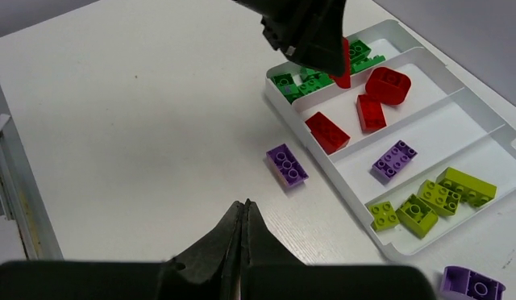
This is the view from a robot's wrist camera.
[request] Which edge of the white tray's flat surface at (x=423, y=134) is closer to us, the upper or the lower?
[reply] the lower edge
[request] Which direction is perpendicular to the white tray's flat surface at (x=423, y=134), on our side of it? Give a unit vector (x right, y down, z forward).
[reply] x=-0.02, y=-0.52, z=-0.85
